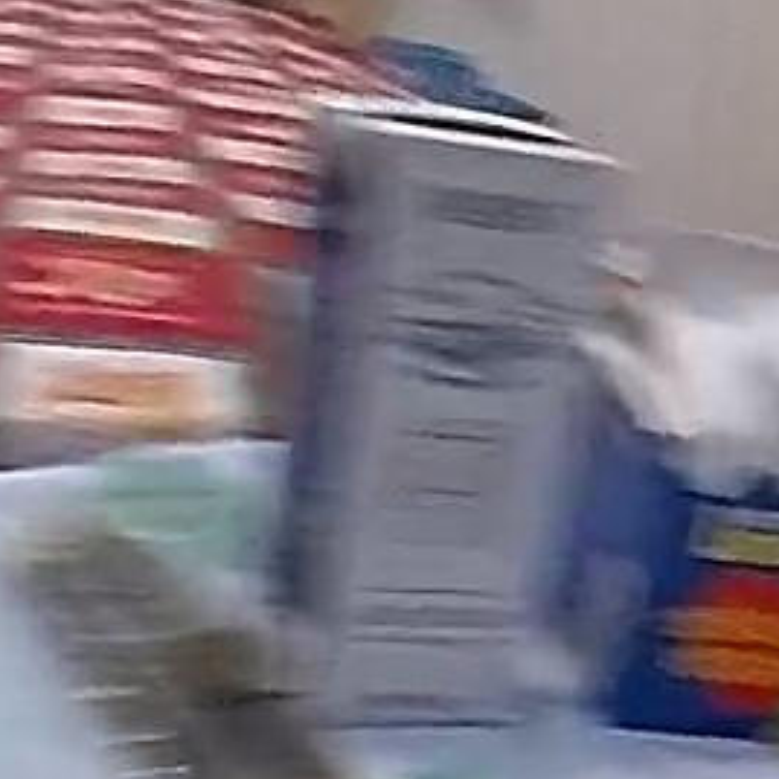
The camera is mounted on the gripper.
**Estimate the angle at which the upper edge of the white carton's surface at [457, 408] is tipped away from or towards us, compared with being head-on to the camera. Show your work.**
Normal (right, down, forward): [0.40, 0.30, -0.87]
Result: Towards us by 20°.

